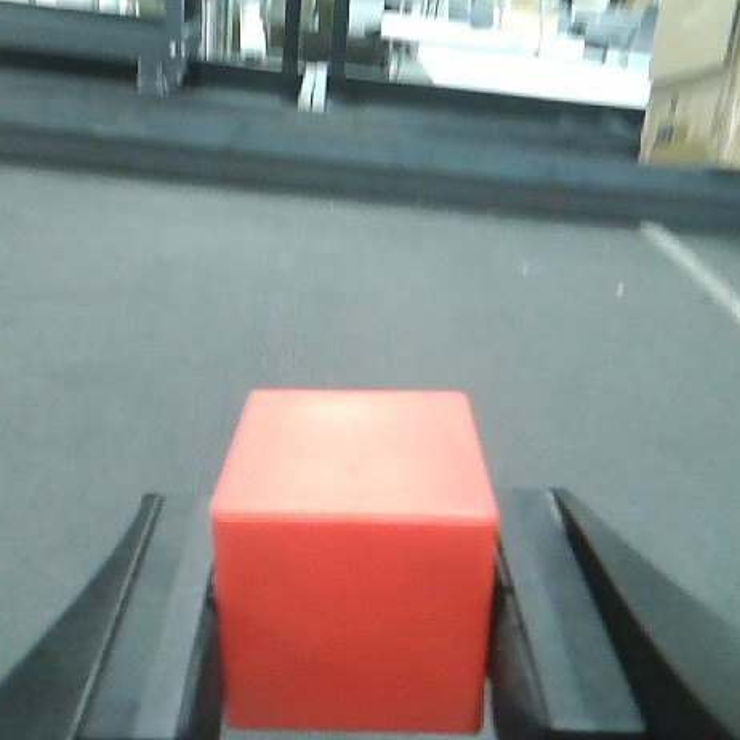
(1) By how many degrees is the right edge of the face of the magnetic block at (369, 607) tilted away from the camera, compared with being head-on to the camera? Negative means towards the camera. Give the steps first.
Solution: Normal (right, down, forward): x=0.02, y=0.45, z=-0.89
Result: 1
